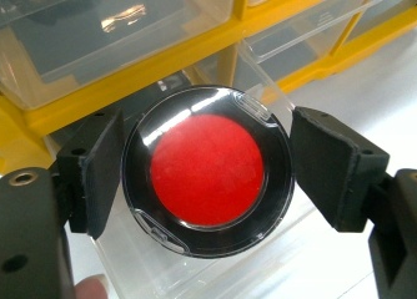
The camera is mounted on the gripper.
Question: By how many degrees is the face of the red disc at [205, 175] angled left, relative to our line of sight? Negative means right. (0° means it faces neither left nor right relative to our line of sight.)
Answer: -4

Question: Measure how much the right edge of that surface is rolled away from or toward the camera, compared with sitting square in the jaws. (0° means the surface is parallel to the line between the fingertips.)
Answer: 1 deg away from the camera

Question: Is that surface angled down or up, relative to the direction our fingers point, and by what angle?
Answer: 24 deg up

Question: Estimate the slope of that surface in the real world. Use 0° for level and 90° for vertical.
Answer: 16 deg

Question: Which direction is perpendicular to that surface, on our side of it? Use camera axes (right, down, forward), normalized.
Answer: (0.08, -0.12, -0.99)

